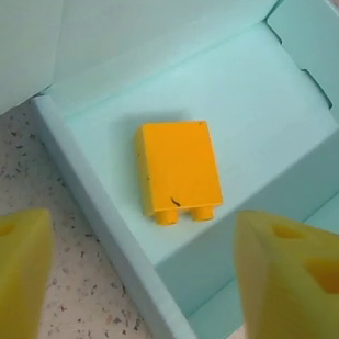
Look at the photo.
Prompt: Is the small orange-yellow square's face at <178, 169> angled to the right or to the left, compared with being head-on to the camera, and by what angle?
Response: 18° to the right

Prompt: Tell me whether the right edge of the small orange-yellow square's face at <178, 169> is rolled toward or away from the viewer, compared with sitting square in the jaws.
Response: away from the viewer

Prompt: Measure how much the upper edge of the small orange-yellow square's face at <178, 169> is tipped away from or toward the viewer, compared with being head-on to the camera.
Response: 15° away from the viewer

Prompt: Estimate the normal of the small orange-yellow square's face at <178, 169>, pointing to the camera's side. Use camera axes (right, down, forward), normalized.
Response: x=0.28, y=-0.25, z=-0.93

